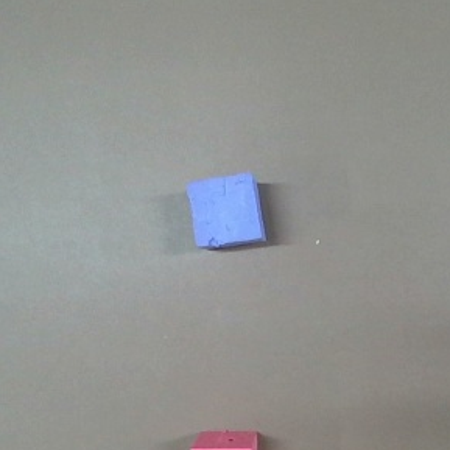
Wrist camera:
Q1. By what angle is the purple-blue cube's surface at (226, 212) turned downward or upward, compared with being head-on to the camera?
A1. Up by 5 degrees

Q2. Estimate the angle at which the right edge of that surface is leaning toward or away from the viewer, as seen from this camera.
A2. Toward by 7 degrees

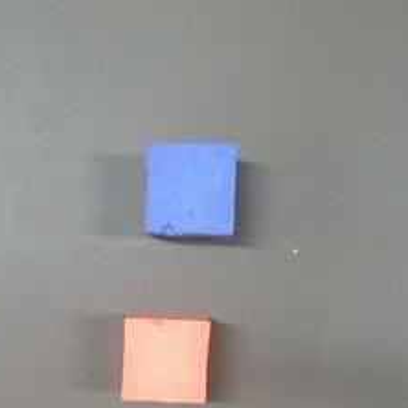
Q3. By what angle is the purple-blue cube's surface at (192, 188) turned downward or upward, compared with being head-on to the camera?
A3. Up by 6 degrees

